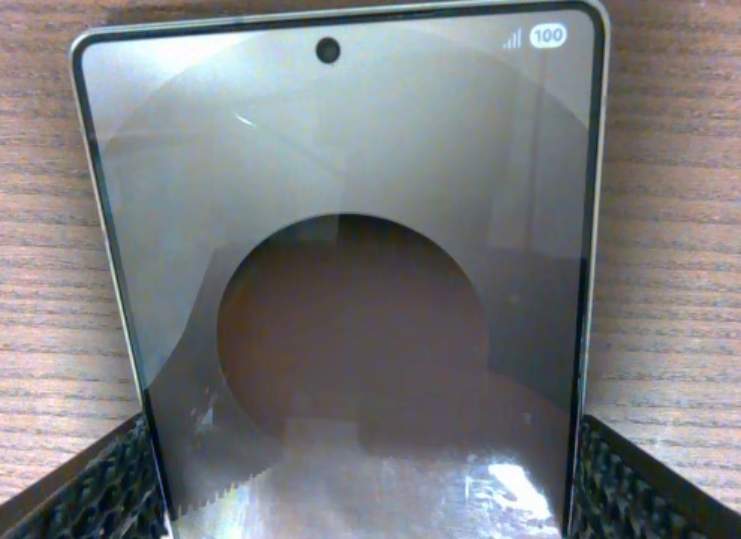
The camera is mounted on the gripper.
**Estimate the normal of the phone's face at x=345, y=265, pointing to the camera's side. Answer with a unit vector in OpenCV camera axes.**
x=-0.04, y=0.28, z=-0.96

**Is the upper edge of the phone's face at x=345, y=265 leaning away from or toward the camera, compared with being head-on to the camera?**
toward the camera

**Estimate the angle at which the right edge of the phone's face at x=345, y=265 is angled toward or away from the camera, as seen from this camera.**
toward the camera by 5 degrees

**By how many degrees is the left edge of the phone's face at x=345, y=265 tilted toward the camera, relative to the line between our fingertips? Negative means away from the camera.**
-1

